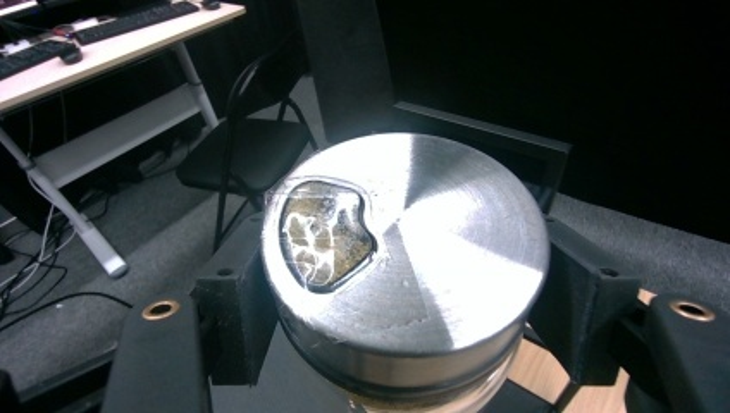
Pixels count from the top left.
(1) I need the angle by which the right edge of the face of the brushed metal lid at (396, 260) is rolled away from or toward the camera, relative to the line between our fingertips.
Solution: 2° toward
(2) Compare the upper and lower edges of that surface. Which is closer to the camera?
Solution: lower
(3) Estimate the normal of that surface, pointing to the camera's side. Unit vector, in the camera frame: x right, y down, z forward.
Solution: (-0.04, -0.62, -0.78)
